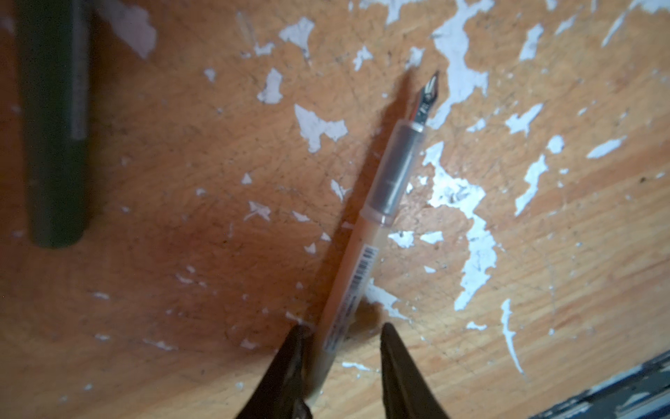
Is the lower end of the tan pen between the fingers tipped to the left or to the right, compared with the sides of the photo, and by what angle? Left by 22 deg
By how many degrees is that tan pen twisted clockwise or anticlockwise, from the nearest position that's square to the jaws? Clockwise by 21 deg
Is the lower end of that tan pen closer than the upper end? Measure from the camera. No
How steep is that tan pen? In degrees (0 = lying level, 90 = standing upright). 2 deg
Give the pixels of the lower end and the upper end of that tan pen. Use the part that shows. (304, 400) and (434, 71)
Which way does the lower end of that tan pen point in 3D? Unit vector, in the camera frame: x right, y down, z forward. [-0.35, 0.91, 0.23]
